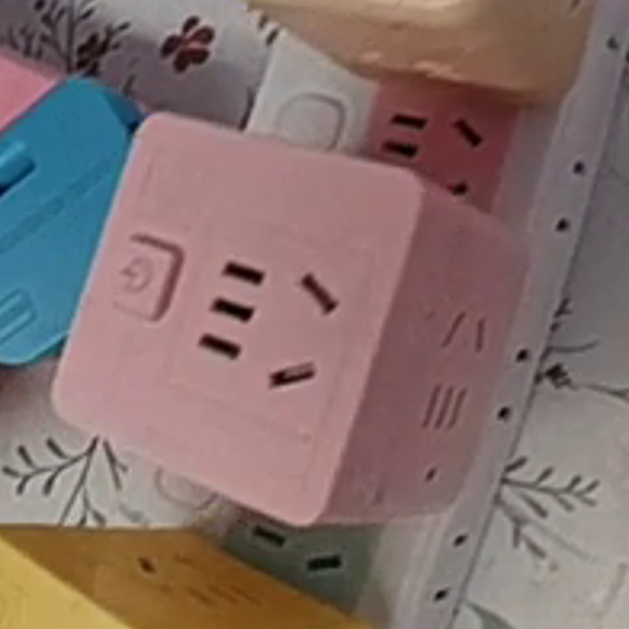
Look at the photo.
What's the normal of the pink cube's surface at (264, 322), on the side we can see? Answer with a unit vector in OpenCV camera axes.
(-0.44, -0.12, -0.89)
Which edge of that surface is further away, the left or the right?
The left edge.
